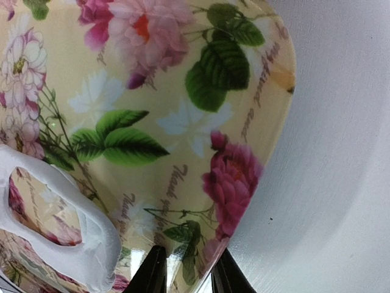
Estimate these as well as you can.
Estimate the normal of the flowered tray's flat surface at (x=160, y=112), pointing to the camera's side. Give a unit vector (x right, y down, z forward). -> [-0.09, 0.34, -0.94]
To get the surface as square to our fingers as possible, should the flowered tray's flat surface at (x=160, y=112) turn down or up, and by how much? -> Turn it down by 6°.
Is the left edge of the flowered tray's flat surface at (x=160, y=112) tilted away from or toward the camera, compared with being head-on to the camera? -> Away.
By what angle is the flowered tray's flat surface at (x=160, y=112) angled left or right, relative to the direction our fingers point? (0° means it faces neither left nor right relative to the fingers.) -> Left by 6°.
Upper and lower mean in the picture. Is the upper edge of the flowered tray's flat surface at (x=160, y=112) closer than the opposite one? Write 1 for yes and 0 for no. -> 1
